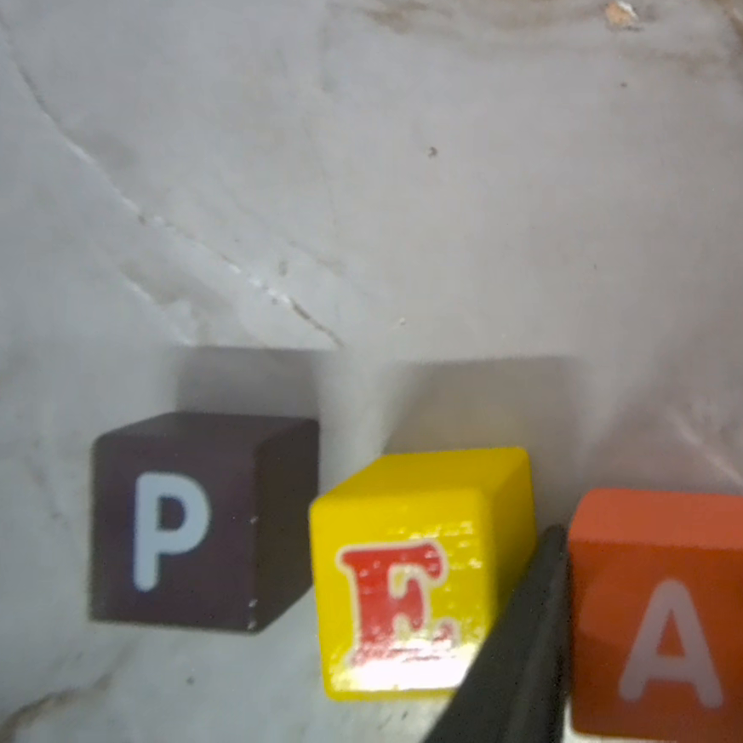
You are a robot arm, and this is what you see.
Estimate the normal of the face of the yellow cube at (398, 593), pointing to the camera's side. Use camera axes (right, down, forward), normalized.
(-0.51, 0.15, -0.84)
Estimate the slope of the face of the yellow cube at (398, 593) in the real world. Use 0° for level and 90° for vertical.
2°
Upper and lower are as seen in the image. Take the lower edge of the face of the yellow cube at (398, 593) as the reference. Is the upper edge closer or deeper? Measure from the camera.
closer
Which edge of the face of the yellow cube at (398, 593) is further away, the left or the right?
left
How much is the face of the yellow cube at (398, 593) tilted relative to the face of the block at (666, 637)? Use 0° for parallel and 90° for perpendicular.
2°
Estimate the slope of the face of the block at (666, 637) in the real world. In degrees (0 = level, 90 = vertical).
4°
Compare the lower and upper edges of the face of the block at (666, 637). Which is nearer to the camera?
upper
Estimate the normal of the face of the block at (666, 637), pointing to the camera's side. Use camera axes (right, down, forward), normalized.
(-0.50, 0.13, -0.85)
